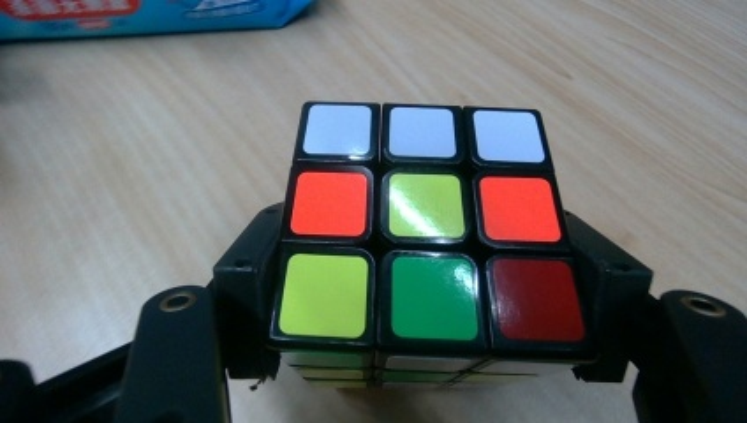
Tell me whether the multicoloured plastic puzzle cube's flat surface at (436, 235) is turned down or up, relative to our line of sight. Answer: up
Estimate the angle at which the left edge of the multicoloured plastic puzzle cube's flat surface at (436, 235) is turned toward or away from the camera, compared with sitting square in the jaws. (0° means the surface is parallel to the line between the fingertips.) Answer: 2 degrees away
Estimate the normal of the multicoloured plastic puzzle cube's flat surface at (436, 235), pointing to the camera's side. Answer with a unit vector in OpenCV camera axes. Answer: [-0.02, -0.49, -0.87]
